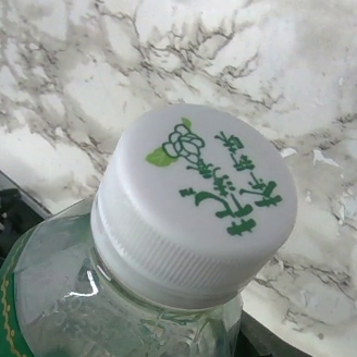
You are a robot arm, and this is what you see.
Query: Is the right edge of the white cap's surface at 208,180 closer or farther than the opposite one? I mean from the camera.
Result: farther
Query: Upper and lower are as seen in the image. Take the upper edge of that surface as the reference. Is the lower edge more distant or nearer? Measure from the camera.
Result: nearer
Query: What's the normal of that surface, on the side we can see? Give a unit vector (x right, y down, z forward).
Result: [0.25, -0.59, -0.76]
